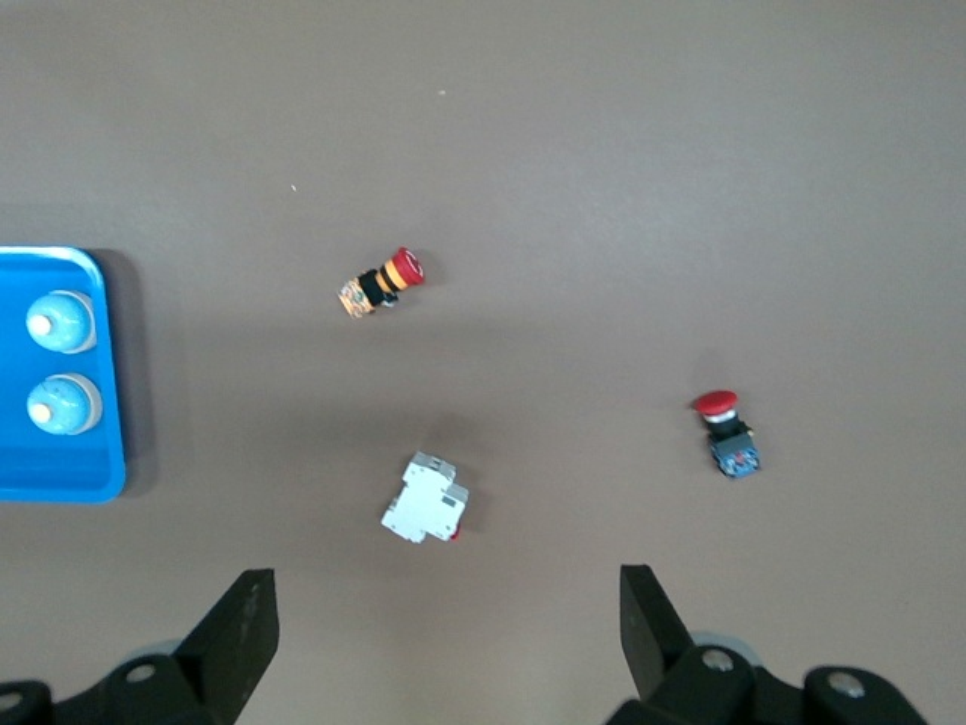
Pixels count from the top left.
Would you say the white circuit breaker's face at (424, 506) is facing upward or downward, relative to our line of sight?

downward

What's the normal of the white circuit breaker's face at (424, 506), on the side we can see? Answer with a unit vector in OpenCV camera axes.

x=-0.05, y=0.15, z=-0.99

